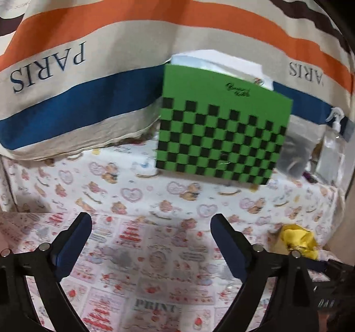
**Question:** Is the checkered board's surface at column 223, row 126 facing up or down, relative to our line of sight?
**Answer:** down

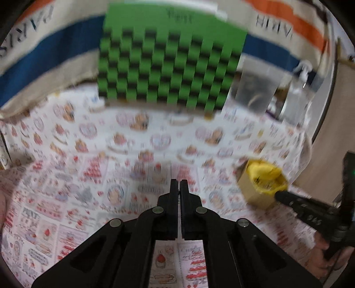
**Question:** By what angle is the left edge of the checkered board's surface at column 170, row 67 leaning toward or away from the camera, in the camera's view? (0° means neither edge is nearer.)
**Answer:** 4 deg toward the camera

